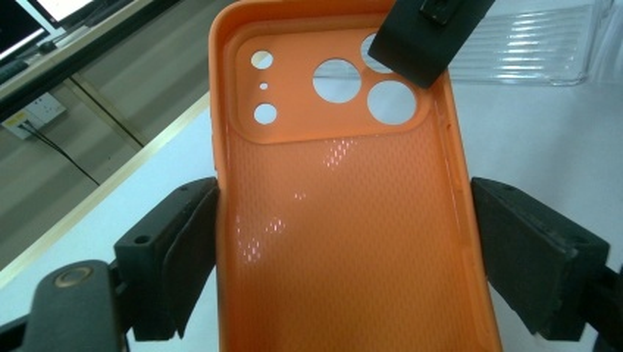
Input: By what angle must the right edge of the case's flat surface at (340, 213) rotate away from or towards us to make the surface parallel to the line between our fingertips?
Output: 0 deg
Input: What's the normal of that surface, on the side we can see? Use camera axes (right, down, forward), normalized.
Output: (0.00, -0.20, -0.98)
